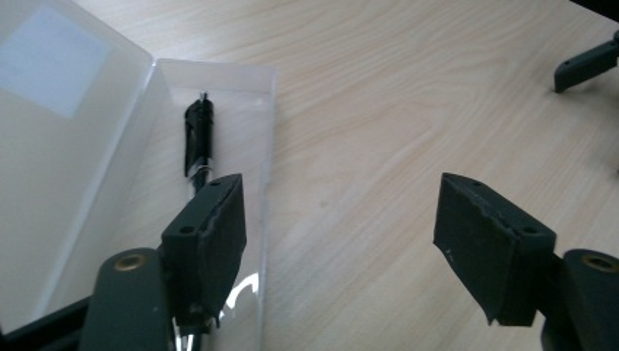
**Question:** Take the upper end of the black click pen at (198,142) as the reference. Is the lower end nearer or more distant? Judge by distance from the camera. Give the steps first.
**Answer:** Ends: lower (196,192); upper (200,92)
Axis, upper to lower (right, down, forward): x=0.14, y=0.85, z=-0.51
Result: Nearer.

